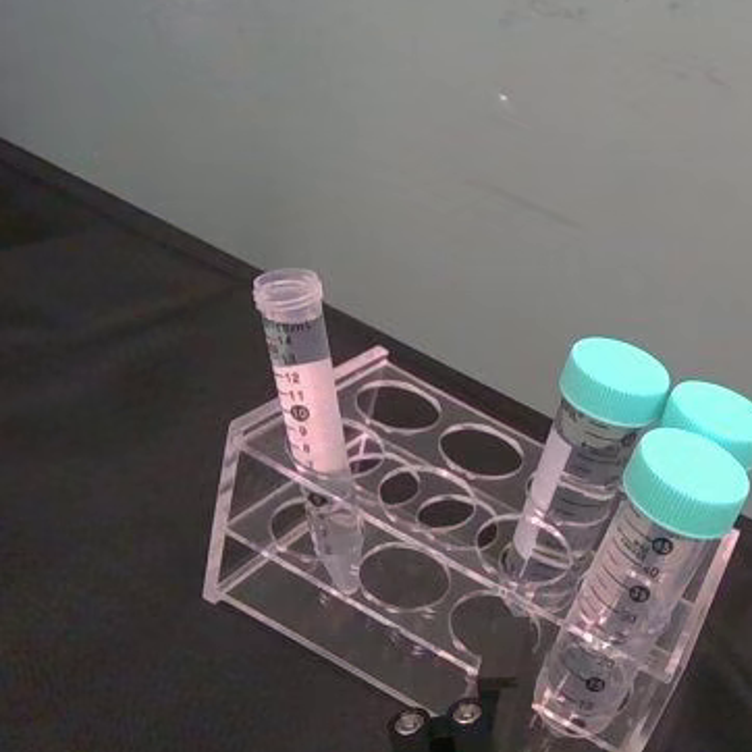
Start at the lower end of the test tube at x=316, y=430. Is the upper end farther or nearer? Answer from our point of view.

nearer

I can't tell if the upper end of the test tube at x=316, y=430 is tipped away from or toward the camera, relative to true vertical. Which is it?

away

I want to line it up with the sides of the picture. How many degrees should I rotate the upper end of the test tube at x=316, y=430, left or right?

turn it right by 12°

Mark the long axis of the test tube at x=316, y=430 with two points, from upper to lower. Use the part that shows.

x=282, y=269 and x=350, y=592

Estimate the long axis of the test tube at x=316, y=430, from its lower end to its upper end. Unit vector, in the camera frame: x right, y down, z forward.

x=-0.14, y=-0.87, z=-0.47

